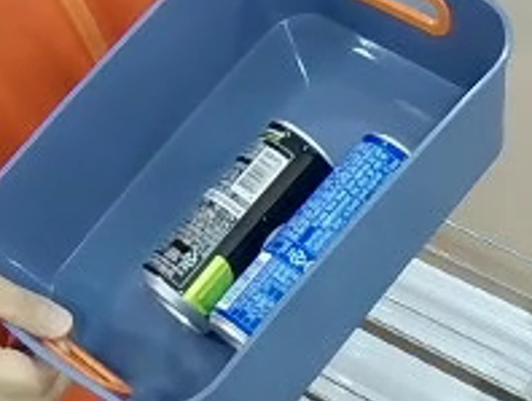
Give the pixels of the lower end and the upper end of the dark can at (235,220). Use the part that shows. (165,305) and (306,136)
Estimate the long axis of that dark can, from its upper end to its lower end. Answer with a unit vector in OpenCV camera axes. [-0.63, 0.75, -0.18]
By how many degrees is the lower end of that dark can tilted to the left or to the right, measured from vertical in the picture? To the left by 40 degrees.
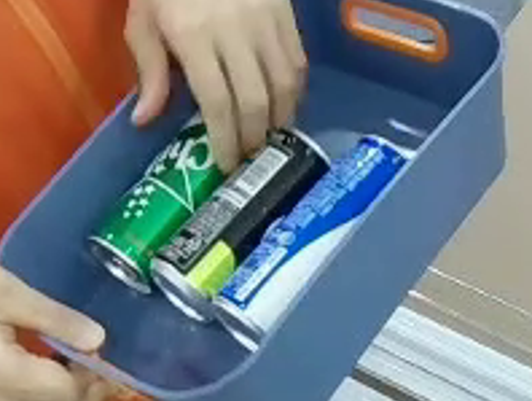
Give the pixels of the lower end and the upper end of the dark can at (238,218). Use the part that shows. (164,295) and (314,142)
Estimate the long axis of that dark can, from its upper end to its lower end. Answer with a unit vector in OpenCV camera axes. [-0.67, 0.68, -0.30]
